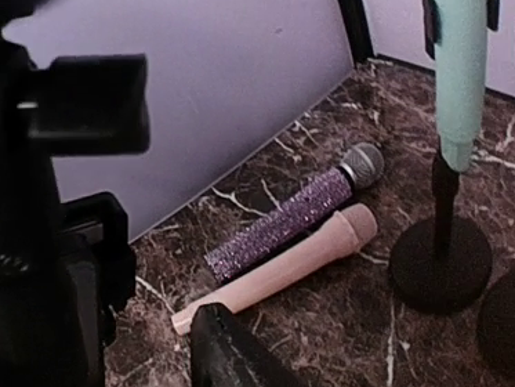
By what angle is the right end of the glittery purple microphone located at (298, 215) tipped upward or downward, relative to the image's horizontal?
36 degrees up.

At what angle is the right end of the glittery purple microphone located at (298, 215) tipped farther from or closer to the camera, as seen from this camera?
14 degrees farther.

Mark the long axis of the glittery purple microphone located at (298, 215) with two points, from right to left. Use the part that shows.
(380, 151) and (212, 272)

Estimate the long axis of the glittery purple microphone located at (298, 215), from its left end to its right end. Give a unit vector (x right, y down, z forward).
(0.82, -0.54, 0.18)

